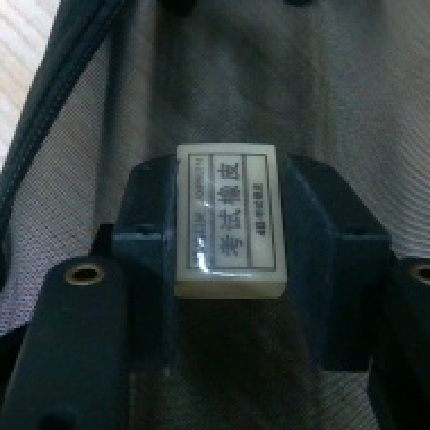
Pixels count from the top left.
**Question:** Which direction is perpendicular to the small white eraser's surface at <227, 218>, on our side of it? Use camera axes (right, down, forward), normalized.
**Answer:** [0.05, -0.35, -0.93]

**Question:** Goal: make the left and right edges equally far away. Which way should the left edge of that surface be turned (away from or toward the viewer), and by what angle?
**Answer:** Turn it away from the viewer by 4 deg

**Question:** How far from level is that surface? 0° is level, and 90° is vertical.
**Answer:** 12 deg

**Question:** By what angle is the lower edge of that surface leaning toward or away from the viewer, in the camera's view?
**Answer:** Toward by 20 deg

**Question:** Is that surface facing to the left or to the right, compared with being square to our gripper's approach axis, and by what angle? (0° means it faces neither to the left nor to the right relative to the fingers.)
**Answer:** Left by 2 deg

